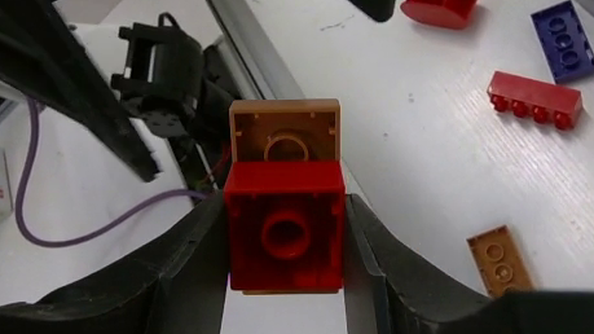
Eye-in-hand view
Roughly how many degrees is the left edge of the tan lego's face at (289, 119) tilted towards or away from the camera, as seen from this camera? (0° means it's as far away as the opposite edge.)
5 degrees away
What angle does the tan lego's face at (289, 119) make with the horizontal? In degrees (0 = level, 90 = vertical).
47 degrees
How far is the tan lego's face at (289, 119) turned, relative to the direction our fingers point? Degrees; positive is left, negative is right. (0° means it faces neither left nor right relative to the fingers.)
3
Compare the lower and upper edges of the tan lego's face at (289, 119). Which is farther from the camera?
lower
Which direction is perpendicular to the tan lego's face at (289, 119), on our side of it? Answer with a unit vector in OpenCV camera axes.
[-0.07, 0.40, -0.91]
